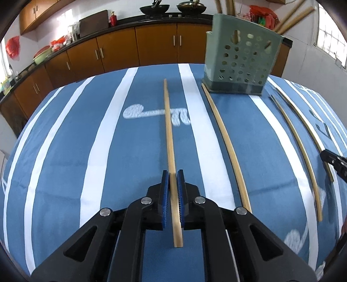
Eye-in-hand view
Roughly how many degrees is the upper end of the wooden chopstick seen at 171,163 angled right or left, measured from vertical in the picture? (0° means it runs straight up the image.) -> left by 5°
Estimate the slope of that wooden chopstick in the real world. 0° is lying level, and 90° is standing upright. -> 2°
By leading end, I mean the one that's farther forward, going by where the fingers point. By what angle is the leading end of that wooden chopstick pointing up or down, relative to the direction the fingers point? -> up by 35°
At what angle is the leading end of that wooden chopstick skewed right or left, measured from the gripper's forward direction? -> left by 5°
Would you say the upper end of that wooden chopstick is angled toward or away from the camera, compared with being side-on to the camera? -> away
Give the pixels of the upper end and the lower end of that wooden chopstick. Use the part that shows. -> 165,78 and 178,247
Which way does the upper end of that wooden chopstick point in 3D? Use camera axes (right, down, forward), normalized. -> x=-0.08, y=-0.77, z=0.63
